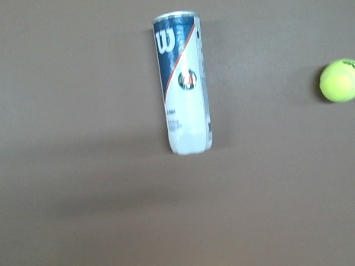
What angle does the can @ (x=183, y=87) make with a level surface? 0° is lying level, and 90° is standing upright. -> 1°
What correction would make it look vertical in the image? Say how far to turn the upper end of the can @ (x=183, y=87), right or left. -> Turn it right by 8°
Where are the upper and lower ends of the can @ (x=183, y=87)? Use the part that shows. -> (x=173, y=11) and (x=192, y=153)
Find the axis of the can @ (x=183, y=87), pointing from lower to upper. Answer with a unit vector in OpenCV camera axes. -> [-0.14, -0.98, -0.11]
